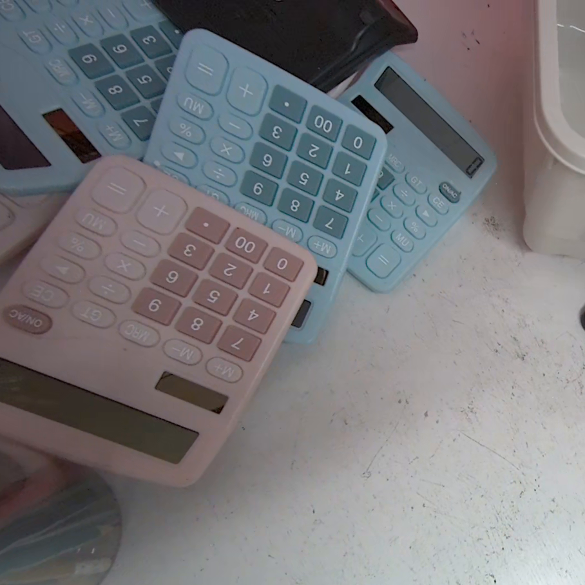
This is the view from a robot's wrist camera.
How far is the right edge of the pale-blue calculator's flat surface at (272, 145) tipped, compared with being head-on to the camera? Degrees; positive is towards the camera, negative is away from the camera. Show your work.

Normal (right, down, forward): x=-0.22, y=-0.01, z=-0.97
Result: 14

